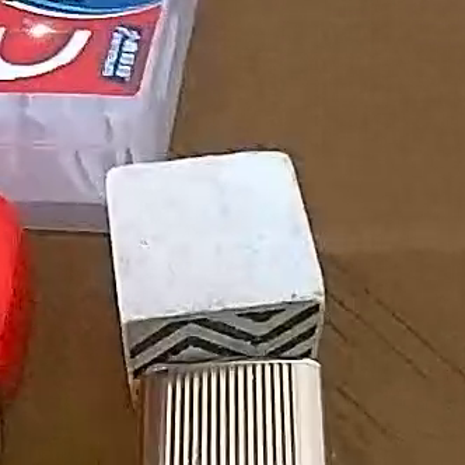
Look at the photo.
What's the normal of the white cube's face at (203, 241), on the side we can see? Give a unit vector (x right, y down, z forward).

[-0.02, -0.65, -0.76]

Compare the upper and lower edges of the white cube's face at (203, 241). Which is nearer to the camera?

Lower

